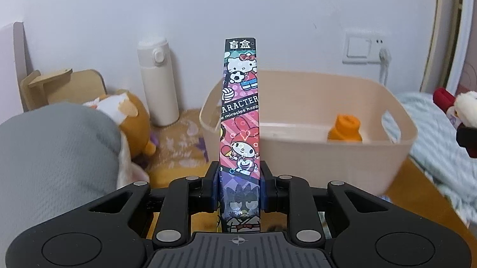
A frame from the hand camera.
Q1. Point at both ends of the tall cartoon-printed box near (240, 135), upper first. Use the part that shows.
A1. (239, 37) and (241, 232)

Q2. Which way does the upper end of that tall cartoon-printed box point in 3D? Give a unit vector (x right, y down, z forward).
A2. x=-0.01, y=-0.93, z=0.38

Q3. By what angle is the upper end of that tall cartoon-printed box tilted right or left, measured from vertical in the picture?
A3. Left by 1 degree

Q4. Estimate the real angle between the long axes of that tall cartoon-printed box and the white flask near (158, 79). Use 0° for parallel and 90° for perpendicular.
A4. 60 degrees

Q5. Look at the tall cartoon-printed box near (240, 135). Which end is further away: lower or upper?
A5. Upper

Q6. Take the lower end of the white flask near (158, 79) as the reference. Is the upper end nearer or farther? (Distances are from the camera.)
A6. Nearer

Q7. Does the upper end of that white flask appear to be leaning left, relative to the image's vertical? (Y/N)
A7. Y

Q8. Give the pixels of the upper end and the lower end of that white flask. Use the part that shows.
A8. (151, 33) and (168, 125)

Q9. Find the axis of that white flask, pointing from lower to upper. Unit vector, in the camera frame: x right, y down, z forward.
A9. x=-0.02, y=-0.79, z=-0.62

